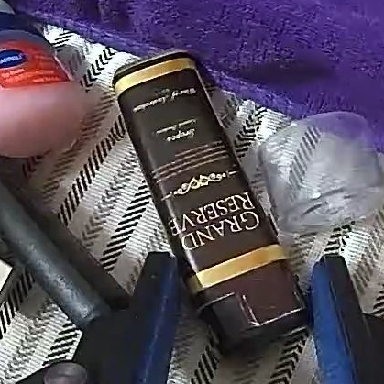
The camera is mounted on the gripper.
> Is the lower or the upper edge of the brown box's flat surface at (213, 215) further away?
Upper
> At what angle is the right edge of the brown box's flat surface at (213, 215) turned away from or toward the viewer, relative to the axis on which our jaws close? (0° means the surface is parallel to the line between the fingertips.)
Toward by 1 degree
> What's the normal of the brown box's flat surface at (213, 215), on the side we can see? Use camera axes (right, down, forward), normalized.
[-0.11, -0.36, -0.93]
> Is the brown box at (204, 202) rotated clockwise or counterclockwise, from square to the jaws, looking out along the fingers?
CCW
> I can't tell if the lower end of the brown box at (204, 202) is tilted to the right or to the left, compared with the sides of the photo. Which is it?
Right
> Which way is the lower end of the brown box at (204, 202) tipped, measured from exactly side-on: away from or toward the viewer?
Toward
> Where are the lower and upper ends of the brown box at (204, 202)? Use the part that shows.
(273, 342) and (138, 60)
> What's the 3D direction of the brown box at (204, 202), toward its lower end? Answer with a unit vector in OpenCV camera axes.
[0.39, 0.84, -0.38]
